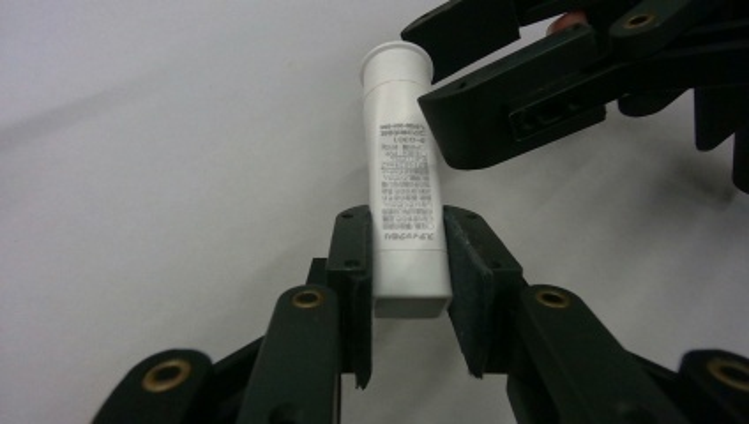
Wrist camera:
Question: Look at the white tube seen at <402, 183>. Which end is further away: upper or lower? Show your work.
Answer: Ends: upper <384, 42>; lower <419, 318>
Axis, lower to upper (right, down, forward): x=-0.07, y=-0.86, z=0.51
Result: The upper end

